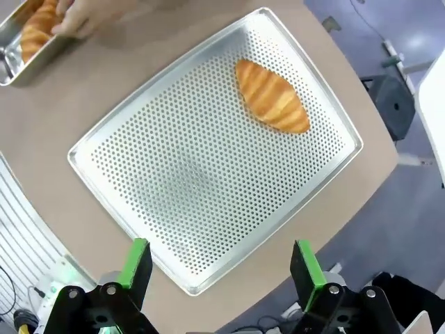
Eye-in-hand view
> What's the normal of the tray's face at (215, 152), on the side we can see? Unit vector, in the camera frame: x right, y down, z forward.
[0.16, 0.07, -0.98]
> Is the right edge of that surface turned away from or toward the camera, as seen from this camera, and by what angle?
8° away.
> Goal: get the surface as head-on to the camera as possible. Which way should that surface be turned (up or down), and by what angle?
Turn it 1° up.
